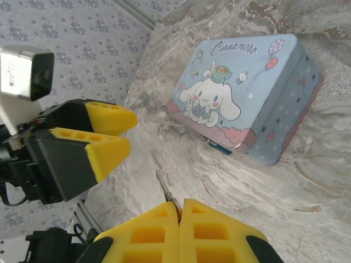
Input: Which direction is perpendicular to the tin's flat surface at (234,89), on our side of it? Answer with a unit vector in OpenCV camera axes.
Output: (-0.76, -0.35, -0.54)
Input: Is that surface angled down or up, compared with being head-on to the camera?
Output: Up.
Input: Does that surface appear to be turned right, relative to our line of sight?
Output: No.
